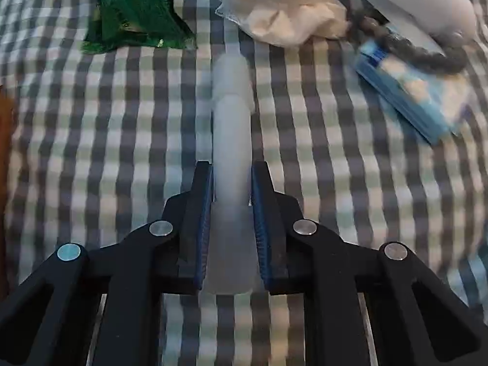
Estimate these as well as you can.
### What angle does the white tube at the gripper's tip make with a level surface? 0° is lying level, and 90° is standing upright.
8°

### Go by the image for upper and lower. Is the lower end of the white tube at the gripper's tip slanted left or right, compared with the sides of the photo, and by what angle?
Right by 1°

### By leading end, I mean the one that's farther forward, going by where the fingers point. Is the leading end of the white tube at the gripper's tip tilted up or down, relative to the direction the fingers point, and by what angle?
Up by 46°

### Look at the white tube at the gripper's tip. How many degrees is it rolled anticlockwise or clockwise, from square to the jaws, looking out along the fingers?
Anticlockwise by 1°

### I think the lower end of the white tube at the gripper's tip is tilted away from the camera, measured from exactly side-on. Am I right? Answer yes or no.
No

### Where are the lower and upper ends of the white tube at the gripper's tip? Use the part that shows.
[234, 293] and [229, 54]

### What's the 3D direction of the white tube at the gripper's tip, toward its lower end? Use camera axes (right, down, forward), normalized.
[0.03, 0.98, -0.21]

